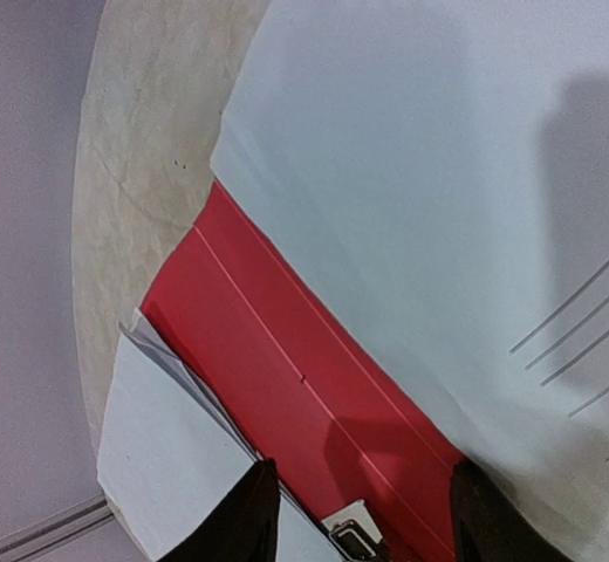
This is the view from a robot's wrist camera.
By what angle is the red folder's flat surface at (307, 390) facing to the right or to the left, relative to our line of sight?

left by 40 degrees

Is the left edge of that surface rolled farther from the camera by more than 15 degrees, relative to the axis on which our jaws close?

yes

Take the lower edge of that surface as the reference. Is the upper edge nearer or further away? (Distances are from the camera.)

nearer

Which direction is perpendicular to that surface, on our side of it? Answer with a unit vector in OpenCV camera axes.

(-0.61, 0.13, -0.78)

